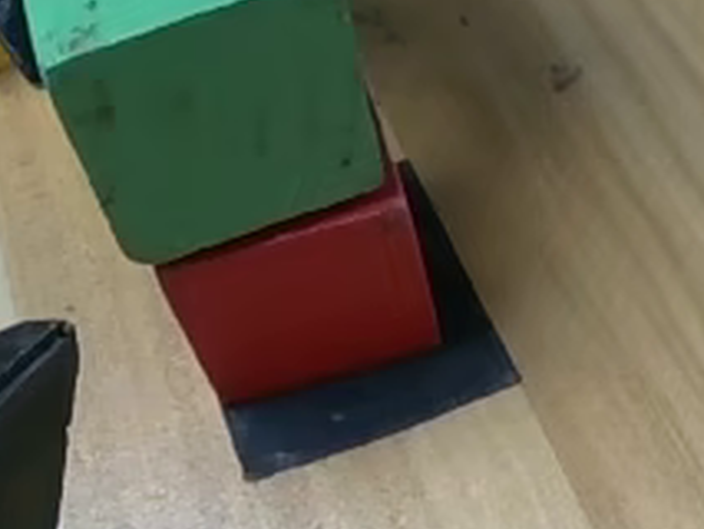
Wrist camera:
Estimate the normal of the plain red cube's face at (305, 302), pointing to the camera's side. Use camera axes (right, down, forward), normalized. x=0.23, y=0.70, z=-0.67
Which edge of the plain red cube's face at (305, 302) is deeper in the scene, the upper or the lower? Lower
